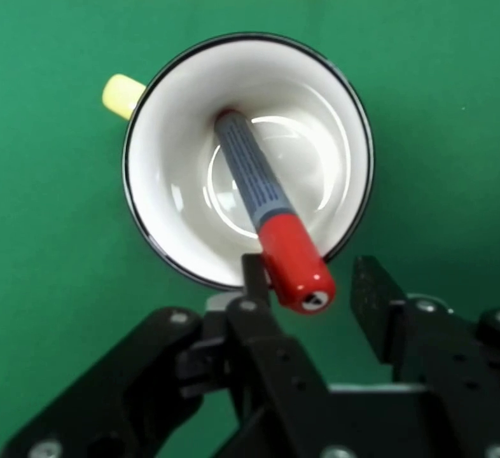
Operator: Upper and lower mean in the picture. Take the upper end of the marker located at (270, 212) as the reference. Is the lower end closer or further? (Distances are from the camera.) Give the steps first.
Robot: Ends: lower (318, 312); upper (222, 112)
Axis, upper to lower (right, down, forward): [0.27, 0.66, -0.70]
Result: Closer.
